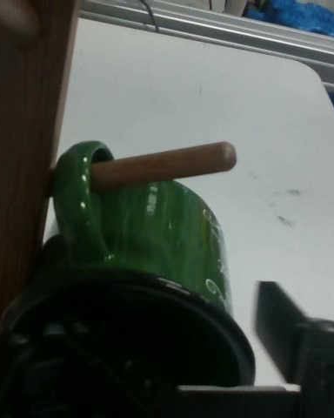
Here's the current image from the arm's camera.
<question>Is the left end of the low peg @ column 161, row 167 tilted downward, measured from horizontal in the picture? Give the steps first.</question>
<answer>Ends: left column 90, row 177; right column 236, row 155
Result: Yes</answer>
